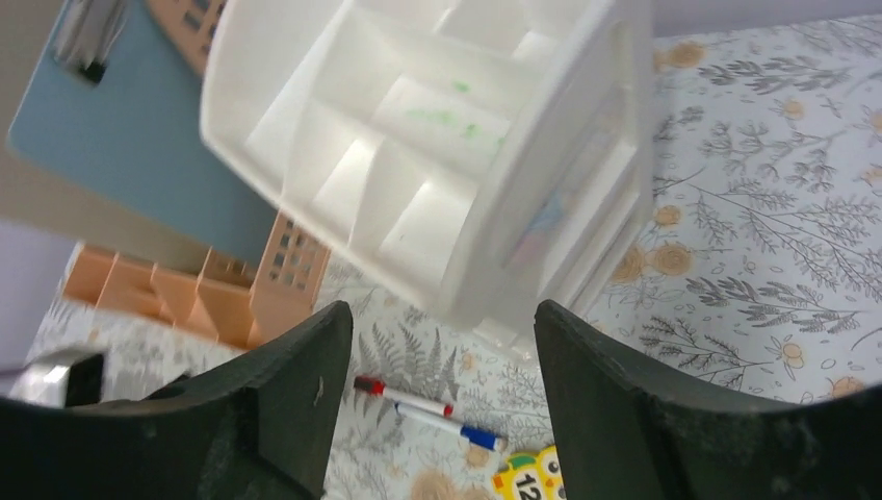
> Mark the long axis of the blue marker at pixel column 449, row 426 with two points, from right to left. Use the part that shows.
column 506, row 447 and column 394, row 405
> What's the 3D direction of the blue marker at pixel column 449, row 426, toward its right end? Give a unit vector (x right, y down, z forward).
[0.84, 0.12, -0.52]
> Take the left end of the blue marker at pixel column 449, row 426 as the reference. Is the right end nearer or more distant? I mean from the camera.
Nearer.
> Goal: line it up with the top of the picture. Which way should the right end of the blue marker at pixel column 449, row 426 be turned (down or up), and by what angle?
Turn it up by 20 deg.
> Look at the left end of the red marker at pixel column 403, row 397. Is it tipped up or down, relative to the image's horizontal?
Up.
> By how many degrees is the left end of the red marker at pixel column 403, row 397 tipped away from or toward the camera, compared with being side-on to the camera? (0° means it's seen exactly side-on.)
Away by 26 deg.
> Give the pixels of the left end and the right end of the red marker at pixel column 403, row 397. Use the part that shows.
column 354, row 380 and column 452, row 414
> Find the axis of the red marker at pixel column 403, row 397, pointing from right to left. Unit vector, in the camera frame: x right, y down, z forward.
[-0.89, -0.16, 0.43]
